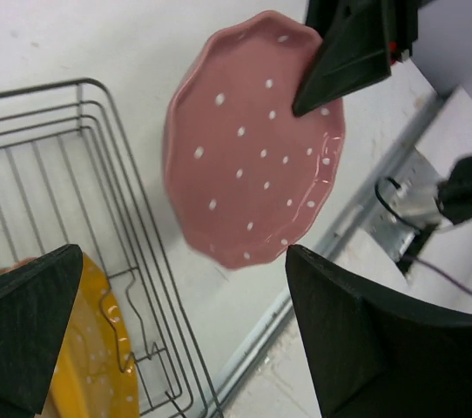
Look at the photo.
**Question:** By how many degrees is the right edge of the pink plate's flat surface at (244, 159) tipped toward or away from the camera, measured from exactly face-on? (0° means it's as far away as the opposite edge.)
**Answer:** Away from the camera by 42 degrees

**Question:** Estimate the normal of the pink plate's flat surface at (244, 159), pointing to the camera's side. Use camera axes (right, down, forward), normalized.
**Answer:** x=0.64, y=0.21, z=-0.74

